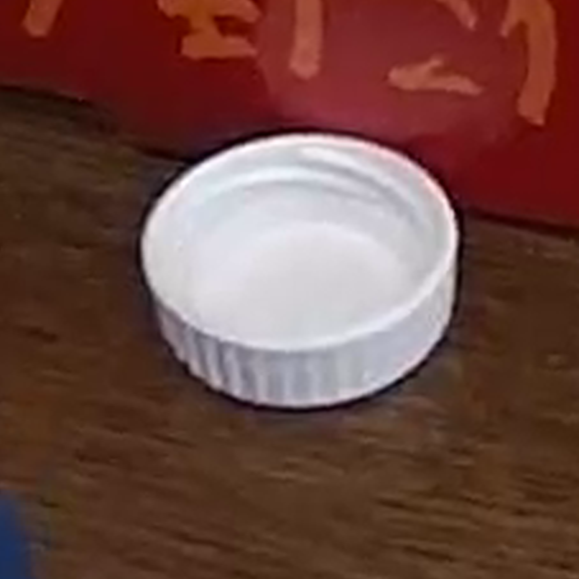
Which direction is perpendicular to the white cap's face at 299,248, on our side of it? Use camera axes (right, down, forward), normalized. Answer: [-0.12, -0.65, -0.75]
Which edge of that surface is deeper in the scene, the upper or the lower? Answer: Upper.
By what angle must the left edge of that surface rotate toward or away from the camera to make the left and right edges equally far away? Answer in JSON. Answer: {"turn": "toward", "degrees": 9}
